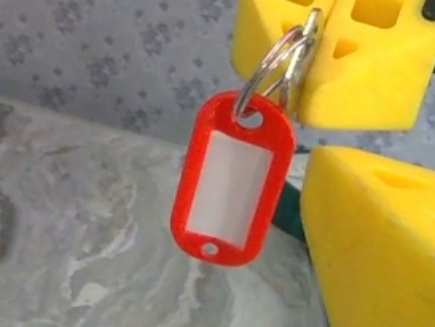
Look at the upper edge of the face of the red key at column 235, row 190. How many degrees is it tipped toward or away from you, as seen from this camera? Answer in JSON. {"direction": "toward", "degrees": 29}
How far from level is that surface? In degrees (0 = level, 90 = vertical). 80 degrees.
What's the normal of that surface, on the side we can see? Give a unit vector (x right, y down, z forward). (-0.08, 0.44, -0.89)
